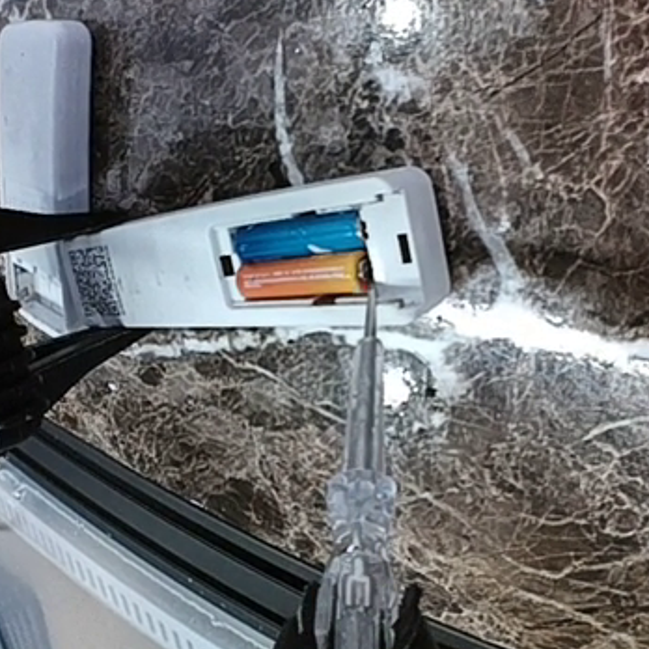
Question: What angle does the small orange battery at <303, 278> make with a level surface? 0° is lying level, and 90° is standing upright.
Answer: 0°

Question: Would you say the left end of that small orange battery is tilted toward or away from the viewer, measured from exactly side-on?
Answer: away

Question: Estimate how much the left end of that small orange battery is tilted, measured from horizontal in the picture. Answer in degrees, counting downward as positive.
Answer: 6

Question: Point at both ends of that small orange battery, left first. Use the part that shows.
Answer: <237, 285> and <369, 271>

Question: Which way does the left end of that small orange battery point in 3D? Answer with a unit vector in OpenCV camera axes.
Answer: (-0.80, 0.03, 0.60)

